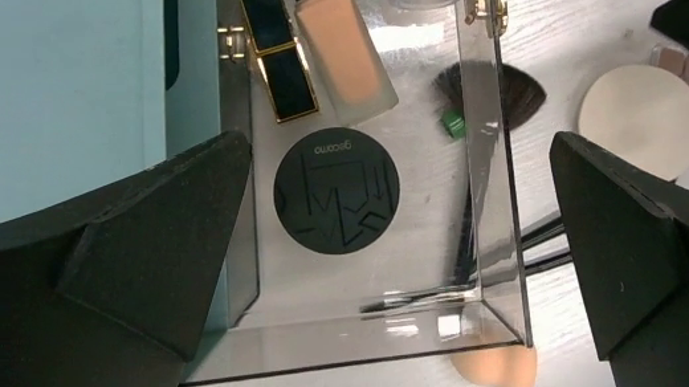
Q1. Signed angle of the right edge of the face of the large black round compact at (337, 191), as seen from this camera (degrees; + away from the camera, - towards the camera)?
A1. -3

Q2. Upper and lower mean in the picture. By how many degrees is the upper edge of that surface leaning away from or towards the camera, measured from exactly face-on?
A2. towards by 2°

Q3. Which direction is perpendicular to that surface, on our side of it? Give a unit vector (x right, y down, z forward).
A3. (-0.04, 0.05, -1.00)

